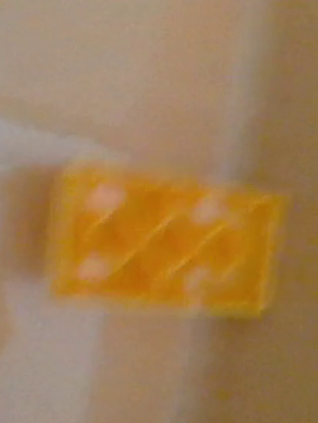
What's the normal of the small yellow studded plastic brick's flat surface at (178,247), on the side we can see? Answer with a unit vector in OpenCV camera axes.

(0.51, 0.03, -0.86)

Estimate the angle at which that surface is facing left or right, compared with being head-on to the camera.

33° right

